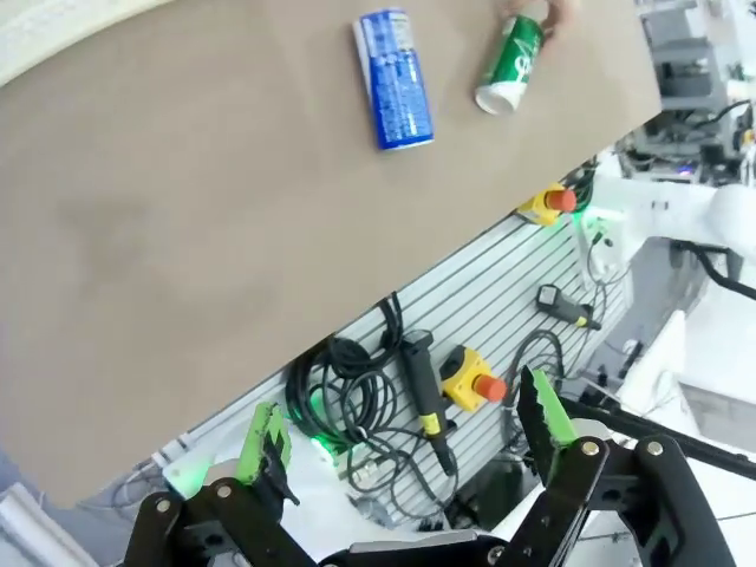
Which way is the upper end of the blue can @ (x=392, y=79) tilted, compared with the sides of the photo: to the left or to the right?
Left.
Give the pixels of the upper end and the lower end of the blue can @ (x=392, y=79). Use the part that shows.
(x=378, y=11) and (x=406, y=147)
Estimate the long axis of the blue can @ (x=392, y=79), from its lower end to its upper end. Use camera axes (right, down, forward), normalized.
[-0.19, -0.93, -0.31]
